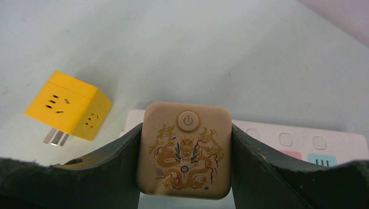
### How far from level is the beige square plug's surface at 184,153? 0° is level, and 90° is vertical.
3°.

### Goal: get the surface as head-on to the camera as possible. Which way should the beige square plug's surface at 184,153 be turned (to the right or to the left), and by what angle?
0°.

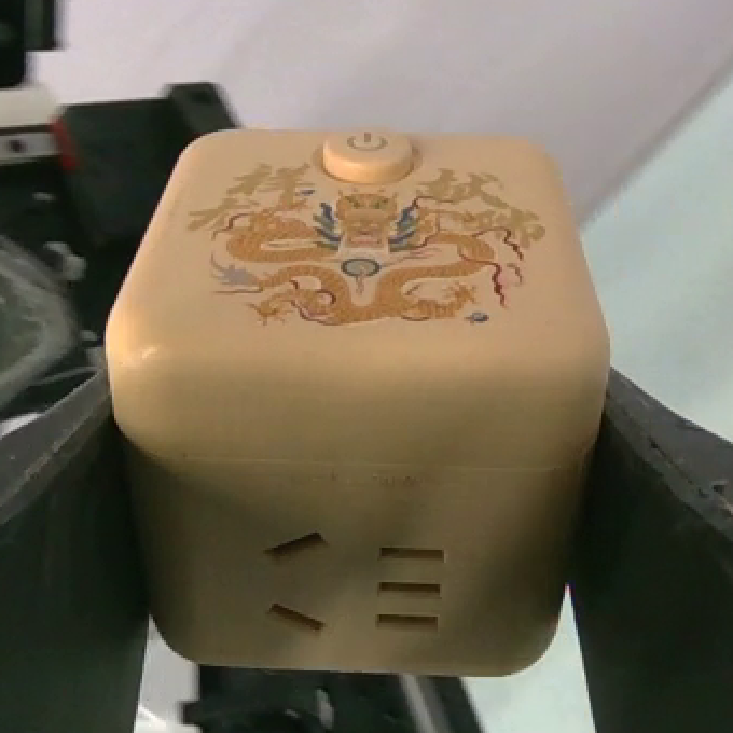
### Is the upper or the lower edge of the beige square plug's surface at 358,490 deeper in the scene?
The lower edge.

